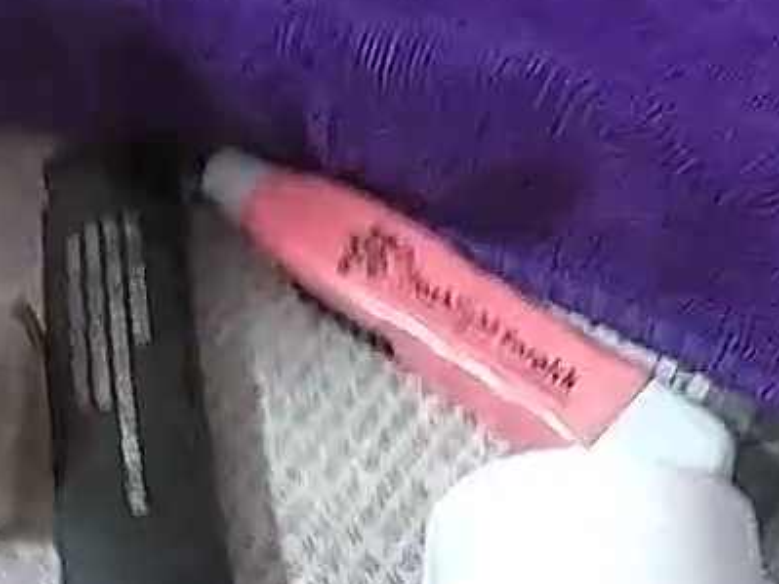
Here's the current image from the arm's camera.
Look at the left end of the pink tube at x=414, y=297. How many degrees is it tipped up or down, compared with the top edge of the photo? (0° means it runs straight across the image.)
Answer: 34° up
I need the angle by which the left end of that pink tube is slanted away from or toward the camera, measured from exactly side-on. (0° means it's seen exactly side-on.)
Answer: 31° away
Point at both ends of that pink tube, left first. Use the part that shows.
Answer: x=212, y=161 and x=615, y=436
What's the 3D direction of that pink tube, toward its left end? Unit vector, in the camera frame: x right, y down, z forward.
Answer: x=-0.70, y=-0.49, z=0.52
